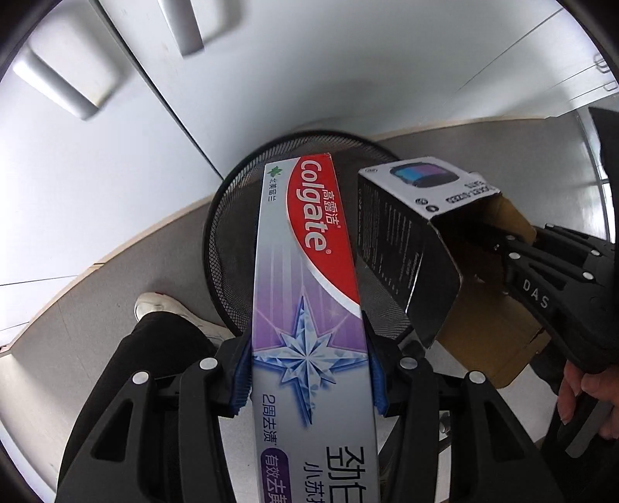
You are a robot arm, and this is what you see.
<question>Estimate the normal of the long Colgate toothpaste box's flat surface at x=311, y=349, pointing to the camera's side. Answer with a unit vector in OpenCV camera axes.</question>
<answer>(-0.03, -0.59, -0.81)</answer>
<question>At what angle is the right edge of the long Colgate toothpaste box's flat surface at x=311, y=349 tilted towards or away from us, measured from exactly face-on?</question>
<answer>Towards by 1°.</answer>
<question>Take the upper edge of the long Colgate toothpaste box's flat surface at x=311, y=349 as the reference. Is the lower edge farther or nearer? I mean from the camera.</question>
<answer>Nearer.</answer>
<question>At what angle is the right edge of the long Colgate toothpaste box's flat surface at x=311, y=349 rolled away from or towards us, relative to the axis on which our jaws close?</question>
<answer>Towards by 2°.</answer>
